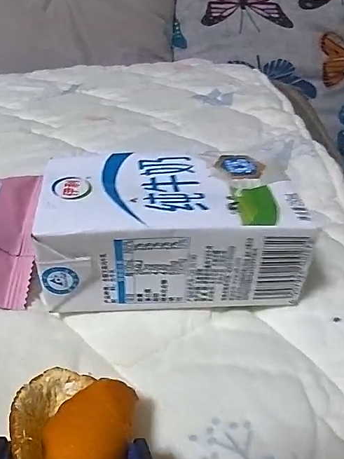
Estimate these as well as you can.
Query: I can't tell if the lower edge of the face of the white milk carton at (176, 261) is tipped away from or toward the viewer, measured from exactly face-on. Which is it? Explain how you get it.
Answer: Normal (right, down, forward): x=0.09, y=0.57, z=-0.81
Result: away
